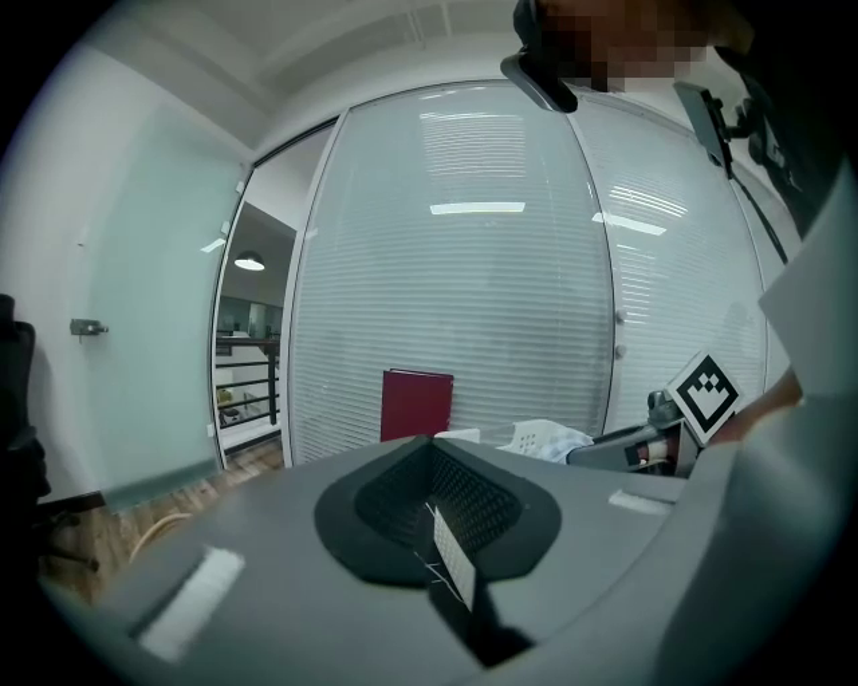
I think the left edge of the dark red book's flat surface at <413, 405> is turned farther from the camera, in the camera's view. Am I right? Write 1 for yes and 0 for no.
1

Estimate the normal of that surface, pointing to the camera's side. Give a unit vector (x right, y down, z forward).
[-0.09, -0.05, -0.99]

